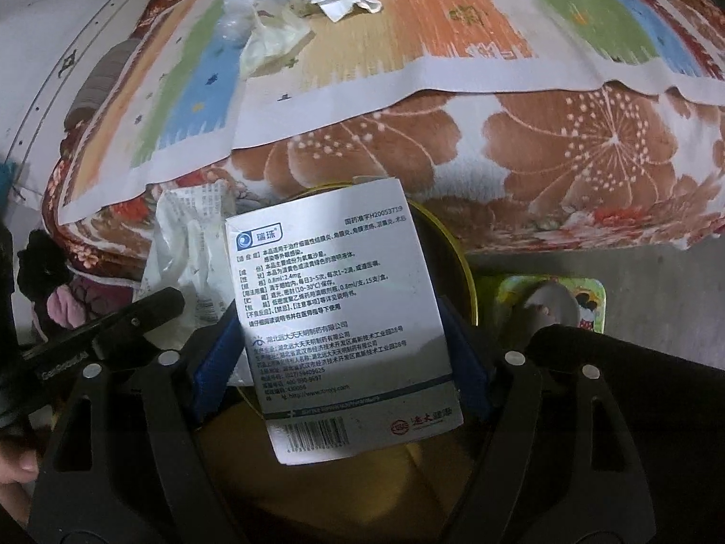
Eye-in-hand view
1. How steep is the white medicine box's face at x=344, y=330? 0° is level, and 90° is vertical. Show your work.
Normal (right, down, forward): (0.01, -0.12, -0.99)
Up: (-0.29, -0.17, -0.94)
Result: 18°
